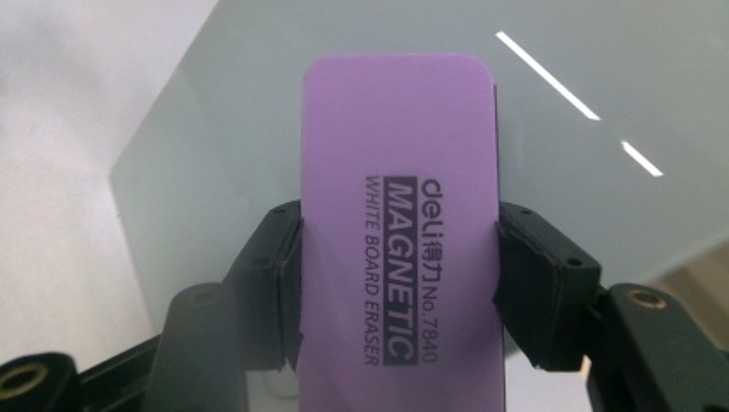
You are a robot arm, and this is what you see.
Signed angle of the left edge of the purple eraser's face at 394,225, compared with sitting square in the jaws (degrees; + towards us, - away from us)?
-4
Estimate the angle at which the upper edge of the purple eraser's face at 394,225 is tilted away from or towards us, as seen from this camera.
3 deg away
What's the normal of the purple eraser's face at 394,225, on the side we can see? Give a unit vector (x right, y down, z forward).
[-0.05, -0.10, -0.99]
